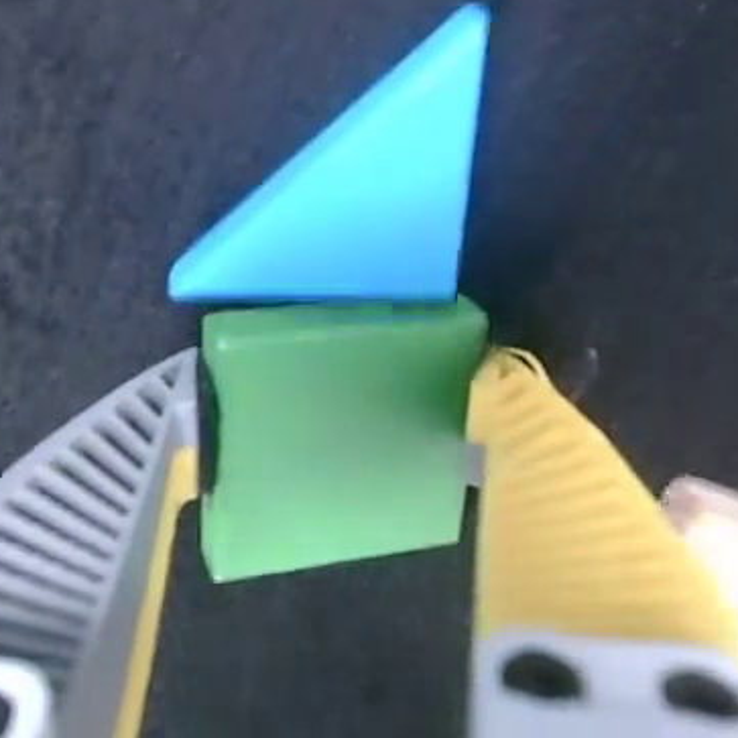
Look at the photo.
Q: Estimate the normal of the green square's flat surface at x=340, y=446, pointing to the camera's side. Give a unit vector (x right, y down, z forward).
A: [0.19, 0.53, -0.83]
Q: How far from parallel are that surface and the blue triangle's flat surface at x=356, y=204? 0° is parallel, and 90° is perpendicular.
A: 4°
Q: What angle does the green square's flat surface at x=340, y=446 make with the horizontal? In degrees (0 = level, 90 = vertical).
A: 5°
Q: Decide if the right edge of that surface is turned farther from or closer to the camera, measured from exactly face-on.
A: farther
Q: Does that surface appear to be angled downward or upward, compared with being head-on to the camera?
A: down
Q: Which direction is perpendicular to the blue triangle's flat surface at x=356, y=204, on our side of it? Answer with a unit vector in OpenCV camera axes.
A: [0.14, 0.56, -0.82]
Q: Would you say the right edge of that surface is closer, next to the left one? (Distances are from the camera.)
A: no
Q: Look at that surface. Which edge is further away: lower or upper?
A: lower
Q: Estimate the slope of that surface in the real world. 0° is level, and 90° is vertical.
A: 3°
